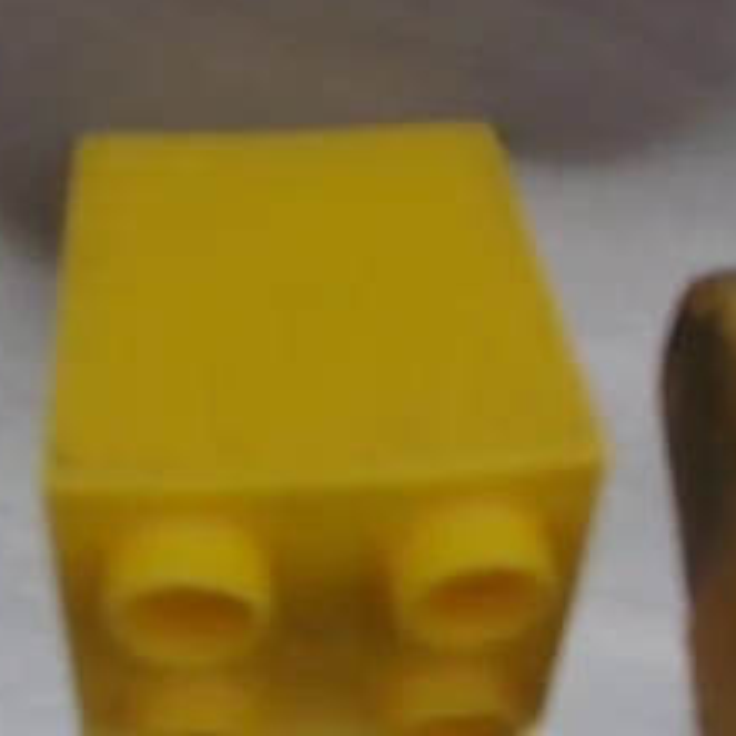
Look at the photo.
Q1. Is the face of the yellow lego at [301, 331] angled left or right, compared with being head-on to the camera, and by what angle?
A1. 0 degrees

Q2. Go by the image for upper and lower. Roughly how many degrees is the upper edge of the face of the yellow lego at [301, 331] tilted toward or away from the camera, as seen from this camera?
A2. 51 degrees away

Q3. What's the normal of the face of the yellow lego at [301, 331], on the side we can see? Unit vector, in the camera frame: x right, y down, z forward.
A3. x=0.02, y=-0.76, z=-0.65

